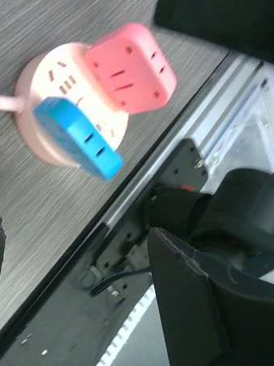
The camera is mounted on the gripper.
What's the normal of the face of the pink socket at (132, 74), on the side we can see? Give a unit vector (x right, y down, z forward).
x=-0.44, y=0.75, z=-0.49
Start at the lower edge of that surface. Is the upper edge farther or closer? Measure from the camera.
Closer.
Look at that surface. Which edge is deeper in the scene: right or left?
The left edge.
